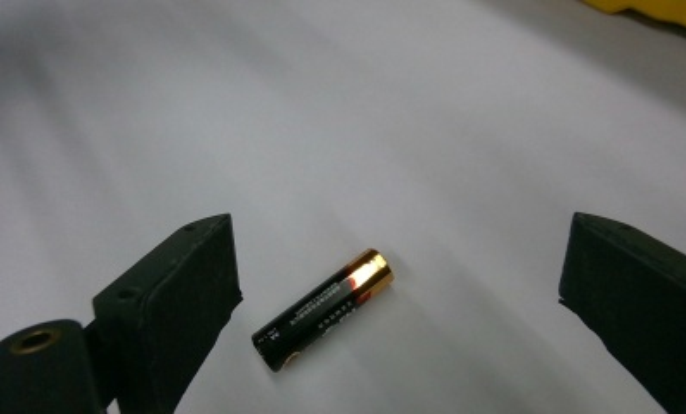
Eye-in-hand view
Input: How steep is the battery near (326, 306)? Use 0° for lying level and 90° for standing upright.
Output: 1°.
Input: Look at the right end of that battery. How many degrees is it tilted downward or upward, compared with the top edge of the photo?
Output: 38° upward.
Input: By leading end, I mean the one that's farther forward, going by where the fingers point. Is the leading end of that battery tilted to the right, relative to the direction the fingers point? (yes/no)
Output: Yes.
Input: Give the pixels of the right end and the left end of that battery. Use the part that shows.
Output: (386, 260) and (261, 356)
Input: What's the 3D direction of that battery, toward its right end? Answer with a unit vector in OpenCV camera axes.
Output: [0.80, -0.55, 0.25]
